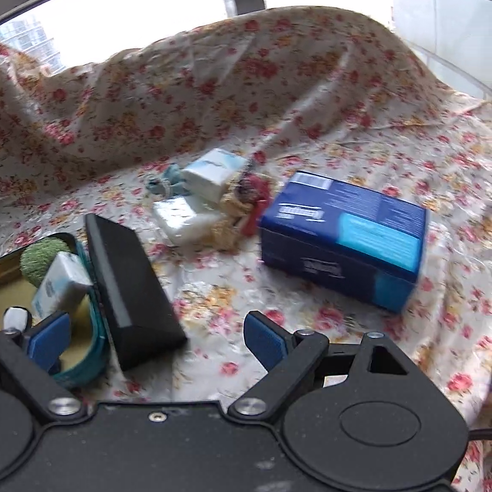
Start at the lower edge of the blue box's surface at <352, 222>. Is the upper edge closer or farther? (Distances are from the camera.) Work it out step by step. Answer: Normal (right, down, forward): x=-0.08, y=-0.67, z=-0.74
Result: Farther.
